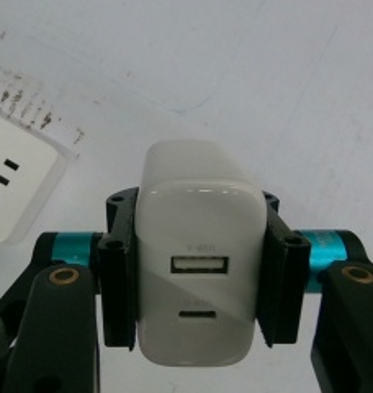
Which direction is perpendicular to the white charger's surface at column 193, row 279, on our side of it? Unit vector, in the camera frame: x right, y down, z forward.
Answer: [0.10, 0.30, -0.95]
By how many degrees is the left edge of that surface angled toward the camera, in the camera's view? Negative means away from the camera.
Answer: 8
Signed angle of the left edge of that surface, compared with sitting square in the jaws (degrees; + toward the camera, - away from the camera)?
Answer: 0
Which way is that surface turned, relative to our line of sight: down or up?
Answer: down
